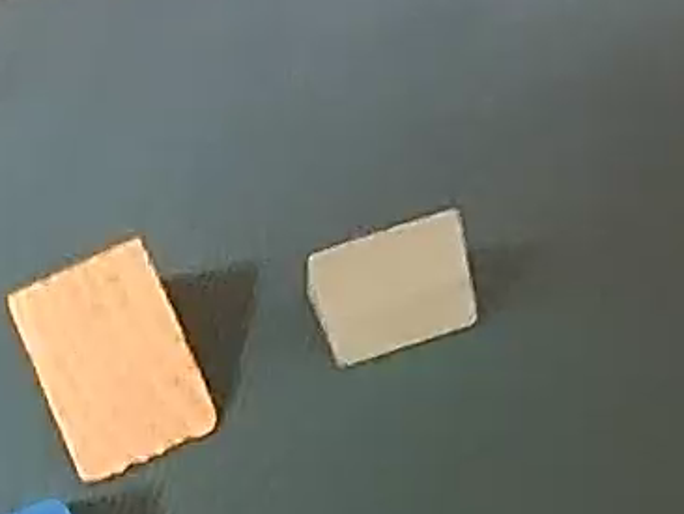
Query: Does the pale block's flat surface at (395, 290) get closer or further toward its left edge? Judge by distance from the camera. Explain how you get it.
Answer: Normal (right, down, forward): x=0.22, y=0.51, z=-0.83
Result: Closer.
